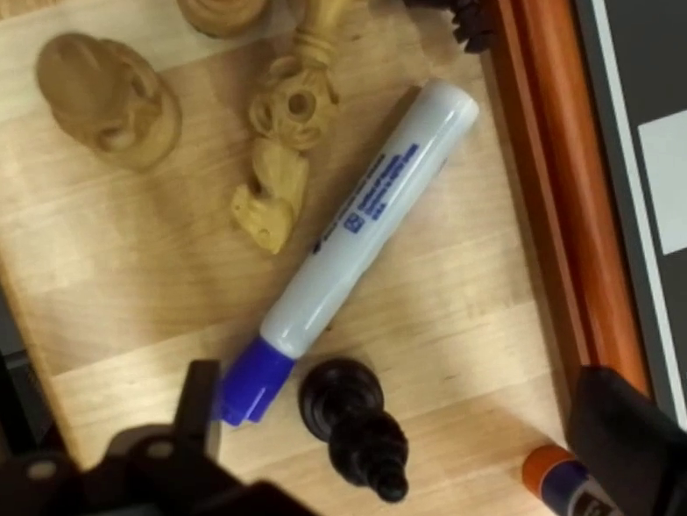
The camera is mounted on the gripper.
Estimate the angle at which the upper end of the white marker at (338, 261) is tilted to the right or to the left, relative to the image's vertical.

35° to the right

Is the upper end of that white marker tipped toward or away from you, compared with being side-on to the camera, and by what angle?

3° toward me

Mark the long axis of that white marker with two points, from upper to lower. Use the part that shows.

(460, 89) and (225, 420)

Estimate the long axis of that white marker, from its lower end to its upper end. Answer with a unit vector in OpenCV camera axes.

(0.58, -0.81, -0.04)

